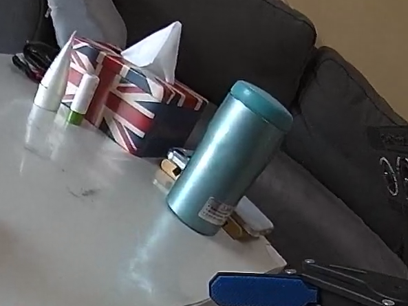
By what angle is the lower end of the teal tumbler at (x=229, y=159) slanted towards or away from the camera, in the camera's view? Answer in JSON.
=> {"direction": "away", "degrees": 14}
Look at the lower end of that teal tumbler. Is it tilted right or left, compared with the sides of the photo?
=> left
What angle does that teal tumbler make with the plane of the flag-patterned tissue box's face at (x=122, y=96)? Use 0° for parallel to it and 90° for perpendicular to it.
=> 0 degrees
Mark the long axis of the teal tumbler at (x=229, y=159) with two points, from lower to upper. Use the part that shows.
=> (x=186, y=224) and (x=270, y=95)
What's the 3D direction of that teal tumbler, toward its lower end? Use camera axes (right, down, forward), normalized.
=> (-0.53, 0.81, 0.25)
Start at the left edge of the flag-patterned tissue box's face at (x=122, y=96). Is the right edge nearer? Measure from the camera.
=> yes
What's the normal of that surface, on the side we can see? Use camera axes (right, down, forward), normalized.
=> (-0.43, 0.01, -0.90)
